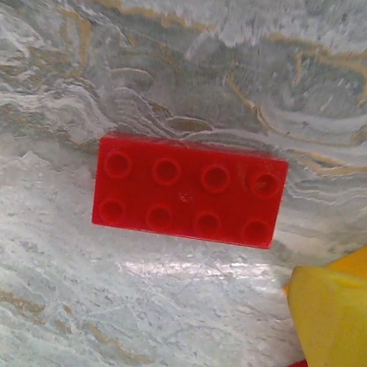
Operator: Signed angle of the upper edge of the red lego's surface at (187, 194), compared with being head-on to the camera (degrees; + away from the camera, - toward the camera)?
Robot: -17
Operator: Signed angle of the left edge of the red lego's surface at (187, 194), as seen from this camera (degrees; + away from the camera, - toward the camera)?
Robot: -6
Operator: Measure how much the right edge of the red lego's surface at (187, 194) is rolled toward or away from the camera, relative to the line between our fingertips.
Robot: 2 degrees toward the camera
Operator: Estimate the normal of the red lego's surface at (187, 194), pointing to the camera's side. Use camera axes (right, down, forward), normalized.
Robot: [0.10, 0.27, -0.96]
